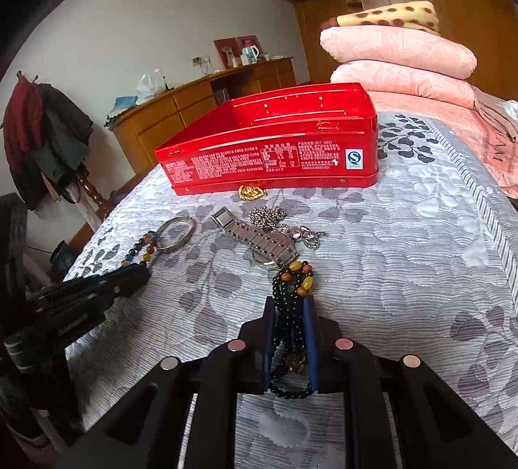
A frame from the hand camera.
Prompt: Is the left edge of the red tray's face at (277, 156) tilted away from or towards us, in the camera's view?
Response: Away from us

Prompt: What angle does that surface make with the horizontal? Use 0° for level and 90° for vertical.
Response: 90°

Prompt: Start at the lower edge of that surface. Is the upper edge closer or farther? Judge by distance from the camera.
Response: Closer

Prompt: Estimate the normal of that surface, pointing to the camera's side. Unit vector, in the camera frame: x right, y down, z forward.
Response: [-0.30, 0.72, -0.62]

